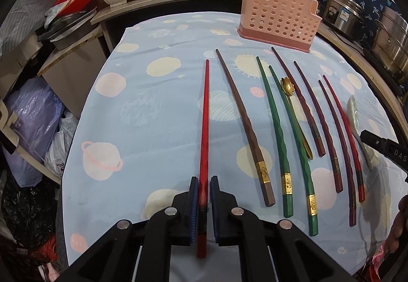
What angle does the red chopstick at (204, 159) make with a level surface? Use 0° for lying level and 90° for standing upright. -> 4 degrees.
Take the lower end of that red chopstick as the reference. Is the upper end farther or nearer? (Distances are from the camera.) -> Farther.
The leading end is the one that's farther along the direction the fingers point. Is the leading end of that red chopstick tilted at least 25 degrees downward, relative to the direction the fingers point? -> No.
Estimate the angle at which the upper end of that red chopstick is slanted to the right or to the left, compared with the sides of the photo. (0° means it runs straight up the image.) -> To the right by 2 degrees.
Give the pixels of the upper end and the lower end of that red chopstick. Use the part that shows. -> (207, 59) and (201, 258)
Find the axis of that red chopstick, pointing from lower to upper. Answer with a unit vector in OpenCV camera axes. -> x=0.03, y=-0.83, z=0.56
